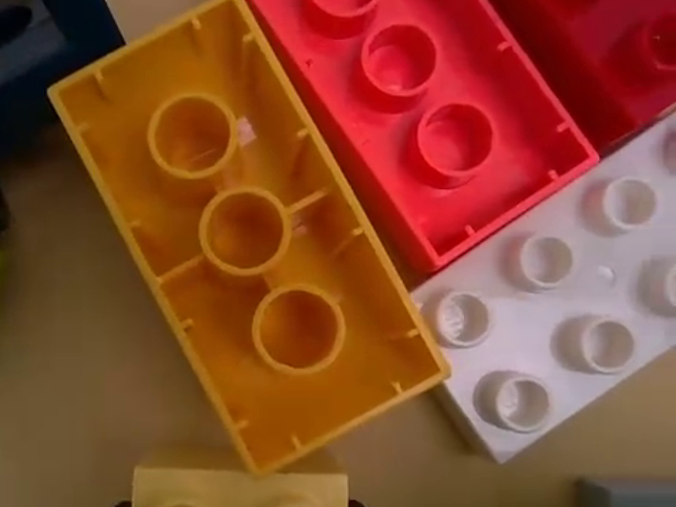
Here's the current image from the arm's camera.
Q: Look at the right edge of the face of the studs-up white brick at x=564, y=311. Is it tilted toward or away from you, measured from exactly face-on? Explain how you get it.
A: Normal (right, down, forward): (0.13, -0.15, -0.98)
Result: away from me
